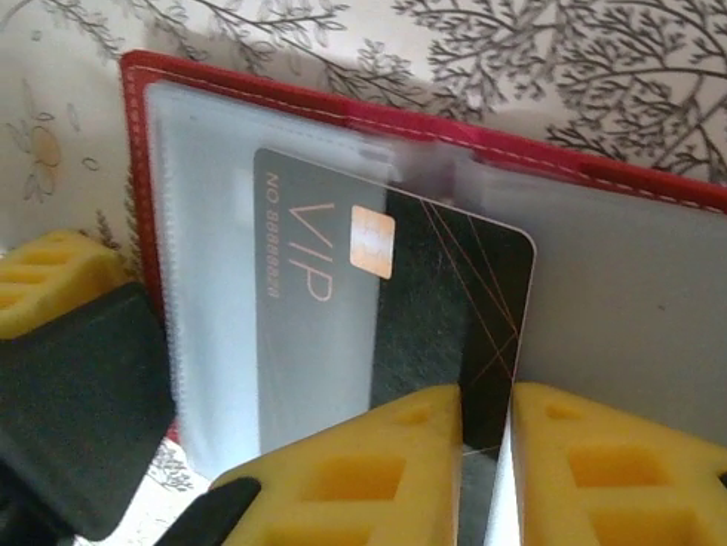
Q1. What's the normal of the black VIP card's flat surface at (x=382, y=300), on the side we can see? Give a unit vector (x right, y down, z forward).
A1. [-0.63, 0.34, -0.70]

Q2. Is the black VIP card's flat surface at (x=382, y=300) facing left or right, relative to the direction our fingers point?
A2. Left.

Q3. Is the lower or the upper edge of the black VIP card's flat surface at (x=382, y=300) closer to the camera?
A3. Upper.

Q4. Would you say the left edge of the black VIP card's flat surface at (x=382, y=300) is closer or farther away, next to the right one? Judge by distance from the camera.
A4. Farther away.

